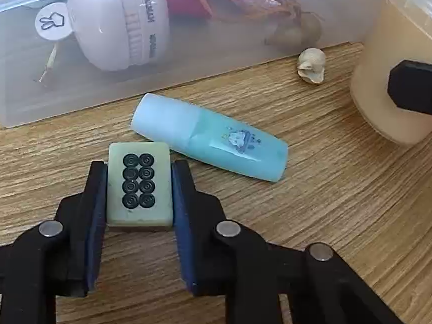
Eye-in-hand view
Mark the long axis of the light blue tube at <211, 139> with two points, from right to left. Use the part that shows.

<285, 167> and <136, 109>

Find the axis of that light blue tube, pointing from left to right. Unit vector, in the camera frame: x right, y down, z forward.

(0.93, 0.37, 0.06)

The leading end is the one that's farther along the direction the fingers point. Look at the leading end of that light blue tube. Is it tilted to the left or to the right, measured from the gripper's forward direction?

Left

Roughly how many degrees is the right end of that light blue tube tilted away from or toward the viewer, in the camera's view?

1 degree away

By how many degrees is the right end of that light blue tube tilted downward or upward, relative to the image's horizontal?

21 degrees down

